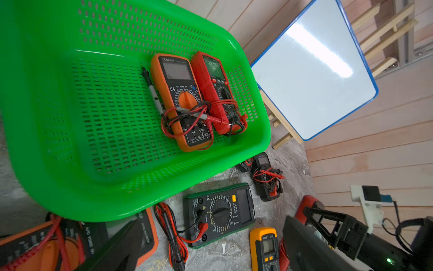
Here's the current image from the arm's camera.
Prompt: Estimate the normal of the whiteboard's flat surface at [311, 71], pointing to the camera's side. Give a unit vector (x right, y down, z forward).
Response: [-0.03, 0.54, -0.84]

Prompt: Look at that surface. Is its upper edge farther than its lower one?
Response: no

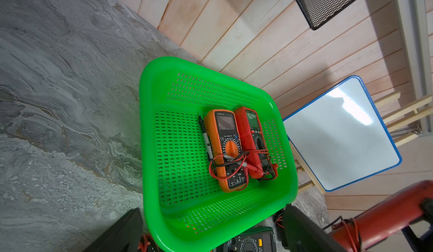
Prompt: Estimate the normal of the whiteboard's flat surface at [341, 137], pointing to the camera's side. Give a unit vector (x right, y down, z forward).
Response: [-0.17, 0.39, -0.91]

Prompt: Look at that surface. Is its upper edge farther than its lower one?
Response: no

